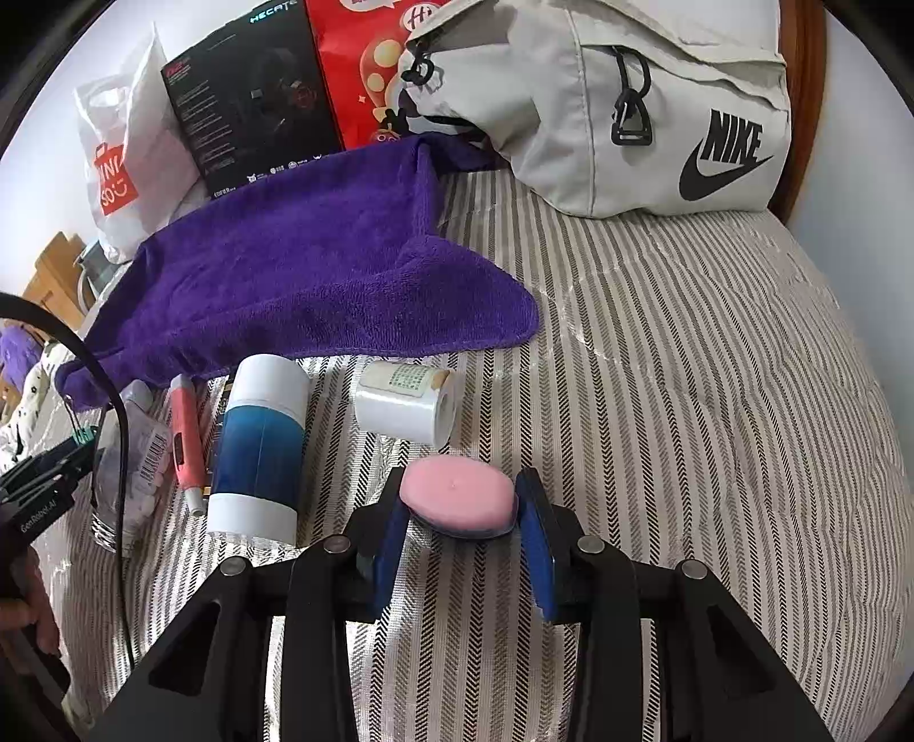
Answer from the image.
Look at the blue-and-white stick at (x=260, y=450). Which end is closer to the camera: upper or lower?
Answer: the lower end
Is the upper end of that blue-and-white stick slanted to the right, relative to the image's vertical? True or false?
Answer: true
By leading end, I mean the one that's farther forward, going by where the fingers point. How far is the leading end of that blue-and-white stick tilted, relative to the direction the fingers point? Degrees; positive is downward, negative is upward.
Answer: -42
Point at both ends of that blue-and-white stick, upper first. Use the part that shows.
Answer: (x=281, y=356) and (x=249, y=544)
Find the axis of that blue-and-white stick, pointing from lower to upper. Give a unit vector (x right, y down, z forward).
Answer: (-0.08, -0.81, 0.59)
